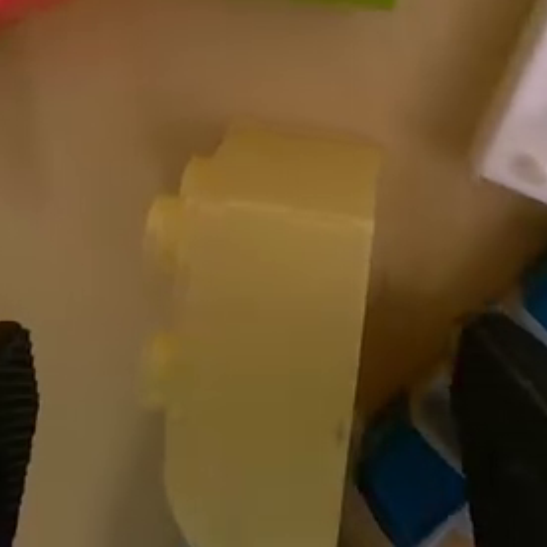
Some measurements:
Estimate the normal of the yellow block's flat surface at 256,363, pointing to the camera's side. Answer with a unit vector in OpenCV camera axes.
(-0.17, 0.41, -0.89)
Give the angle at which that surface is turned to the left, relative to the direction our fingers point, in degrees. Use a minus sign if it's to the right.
12
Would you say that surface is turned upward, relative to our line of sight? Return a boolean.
False
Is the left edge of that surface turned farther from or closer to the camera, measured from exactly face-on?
Farther.
